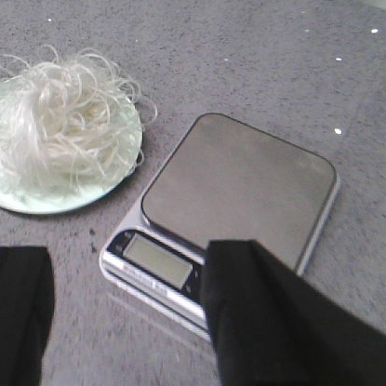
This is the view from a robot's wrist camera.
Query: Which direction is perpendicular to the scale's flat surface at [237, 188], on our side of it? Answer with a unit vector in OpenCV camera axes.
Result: x=0.13, y=-0.51, z=-0.85
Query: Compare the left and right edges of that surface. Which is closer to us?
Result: The left edge.
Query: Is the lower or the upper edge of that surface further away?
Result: The upper edge.
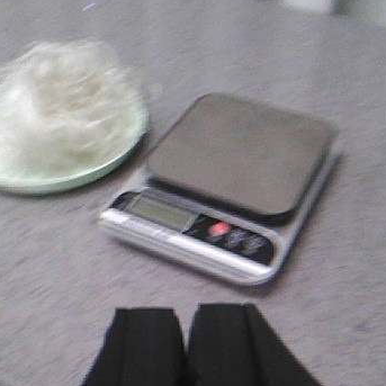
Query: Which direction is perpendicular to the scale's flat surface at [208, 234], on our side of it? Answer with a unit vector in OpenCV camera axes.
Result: x=-0.02, y=-0.68, z=-0.73
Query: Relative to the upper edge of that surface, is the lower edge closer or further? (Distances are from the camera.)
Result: Closer.
